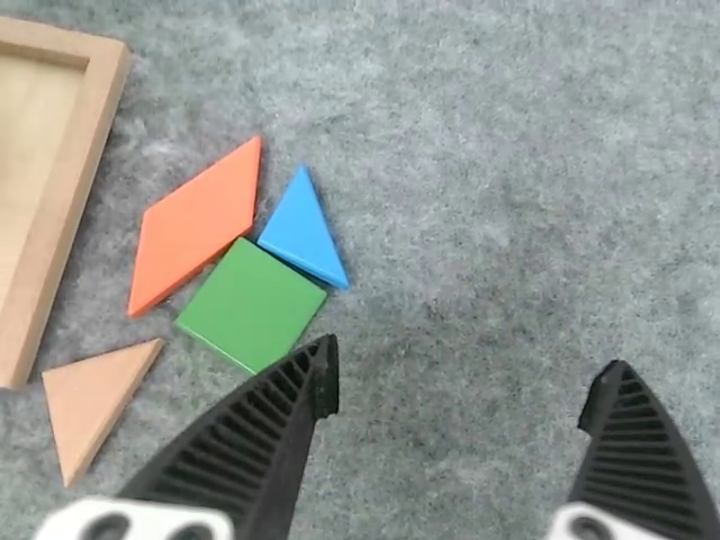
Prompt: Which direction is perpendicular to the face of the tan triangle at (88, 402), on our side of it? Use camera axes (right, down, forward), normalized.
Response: x=0.12, y=-0.24, z=-0.96

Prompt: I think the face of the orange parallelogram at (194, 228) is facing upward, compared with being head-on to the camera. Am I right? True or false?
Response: true

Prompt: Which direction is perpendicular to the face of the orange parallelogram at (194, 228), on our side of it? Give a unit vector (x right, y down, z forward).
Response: x=0.13, y=-0.28, z=-0.95

